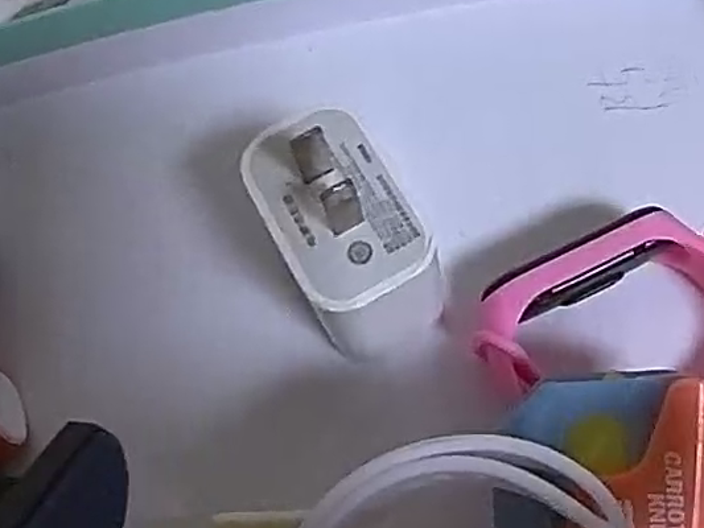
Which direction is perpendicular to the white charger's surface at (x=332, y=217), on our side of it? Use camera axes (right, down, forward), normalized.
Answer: (-0.15, -0.33, -0.93)
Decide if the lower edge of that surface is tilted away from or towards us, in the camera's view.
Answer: Towards us.
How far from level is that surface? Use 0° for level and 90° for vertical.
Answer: 1 degree.
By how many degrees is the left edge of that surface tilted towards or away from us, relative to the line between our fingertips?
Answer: Away from us by 2 degrees.
